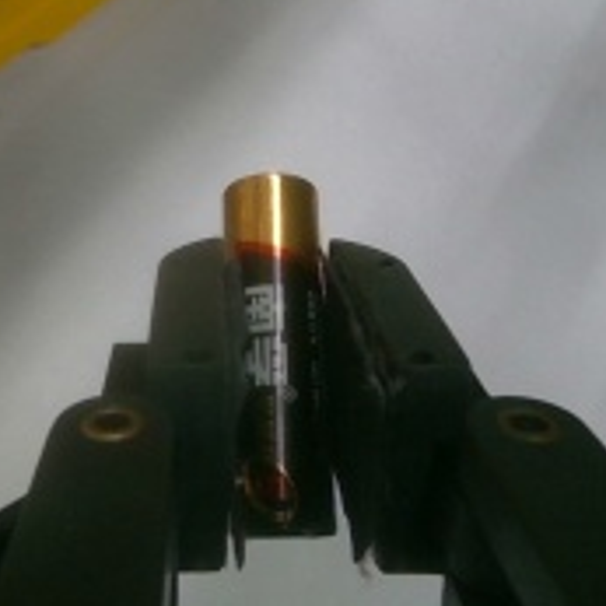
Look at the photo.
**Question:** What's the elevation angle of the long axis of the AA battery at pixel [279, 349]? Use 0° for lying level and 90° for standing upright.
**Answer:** 8°.

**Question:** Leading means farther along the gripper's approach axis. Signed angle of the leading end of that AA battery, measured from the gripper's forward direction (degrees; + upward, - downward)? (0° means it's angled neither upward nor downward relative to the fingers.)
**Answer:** 57

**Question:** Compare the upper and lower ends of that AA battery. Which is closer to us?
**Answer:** Lower.

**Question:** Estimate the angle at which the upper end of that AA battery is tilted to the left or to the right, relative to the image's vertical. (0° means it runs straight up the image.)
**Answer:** Left by 2°.

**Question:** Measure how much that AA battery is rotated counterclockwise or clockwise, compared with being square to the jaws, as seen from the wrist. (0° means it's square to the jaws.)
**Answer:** CCW by 1°.

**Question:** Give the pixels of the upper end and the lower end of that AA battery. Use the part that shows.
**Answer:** [273, 173] and [286, 534]

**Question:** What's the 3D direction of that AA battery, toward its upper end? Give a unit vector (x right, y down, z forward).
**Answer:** (-0.04, -0.98, 0.21)

